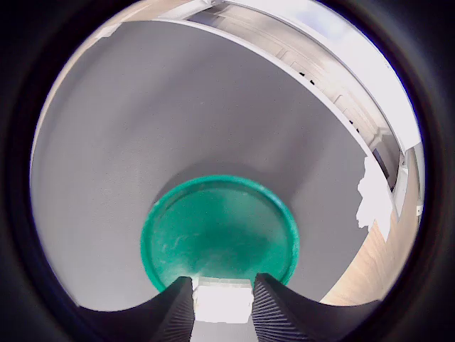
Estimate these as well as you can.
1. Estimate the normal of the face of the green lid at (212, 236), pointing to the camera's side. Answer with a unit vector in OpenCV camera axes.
x=0.06, y=-0.06, z=-1.00
